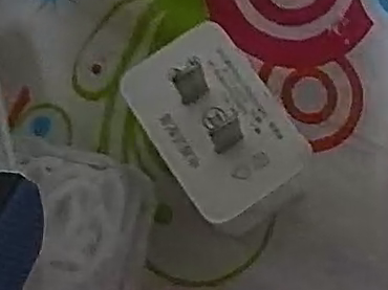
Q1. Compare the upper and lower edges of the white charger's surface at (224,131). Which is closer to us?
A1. Lower

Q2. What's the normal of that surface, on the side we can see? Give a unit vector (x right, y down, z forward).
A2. (-0.11, -0.22, -0.97)

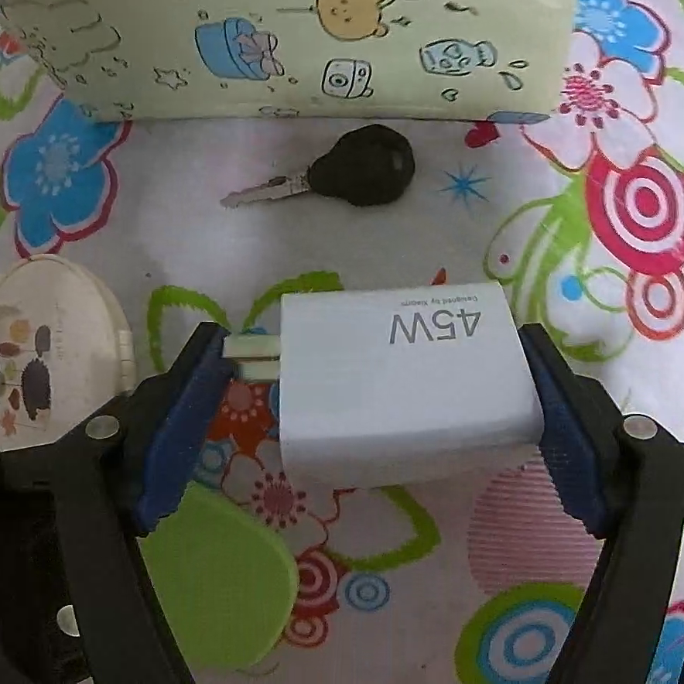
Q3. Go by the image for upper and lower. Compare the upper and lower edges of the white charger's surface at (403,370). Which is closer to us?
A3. Lower

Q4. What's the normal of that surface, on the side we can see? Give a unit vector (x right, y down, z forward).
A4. (-0.06, -0.35, -0.93)

